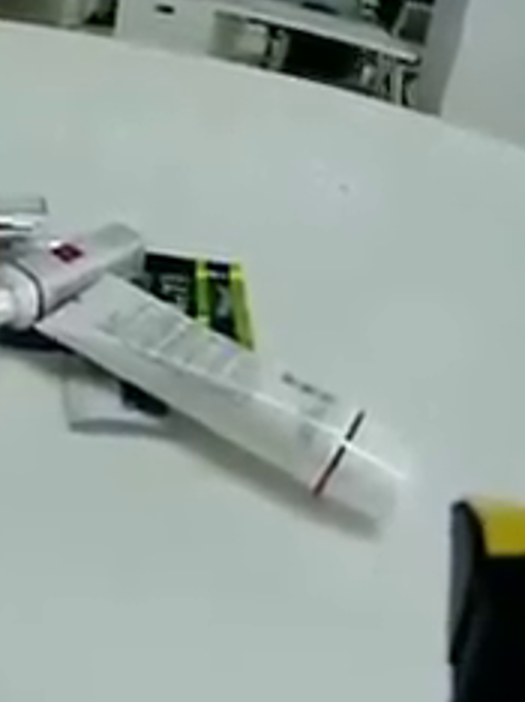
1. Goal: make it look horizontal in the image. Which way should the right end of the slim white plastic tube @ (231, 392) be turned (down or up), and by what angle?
Turn it 29° up
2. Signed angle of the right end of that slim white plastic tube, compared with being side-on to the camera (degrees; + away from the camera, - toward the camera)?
-16
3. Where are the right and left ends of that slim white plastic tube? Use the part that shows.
(407, 485) and (57, 294)
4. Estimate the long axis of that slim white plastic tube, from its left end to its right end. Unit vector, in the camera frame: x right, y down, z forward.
(0.86, 0.45, -0.23)
